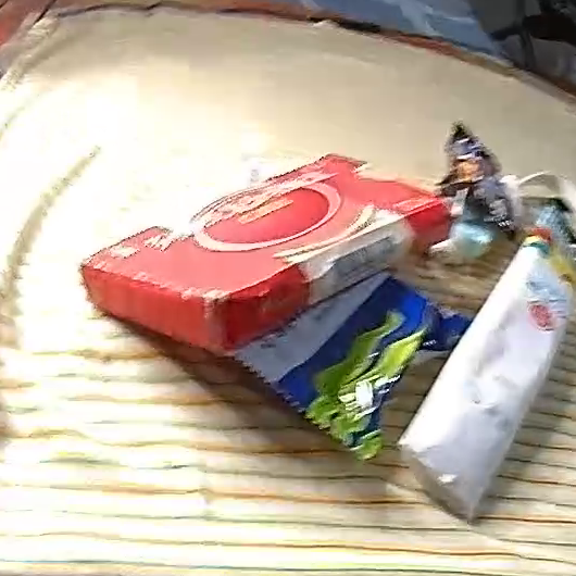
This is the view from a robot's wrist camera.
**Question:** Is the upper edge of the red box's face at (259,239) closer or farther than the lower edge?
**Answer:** farther

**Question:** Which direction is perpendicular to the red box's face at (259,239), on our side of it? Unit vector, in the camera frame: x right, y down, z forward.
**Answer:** x=-0.03, y=-0.89, z=-0.46

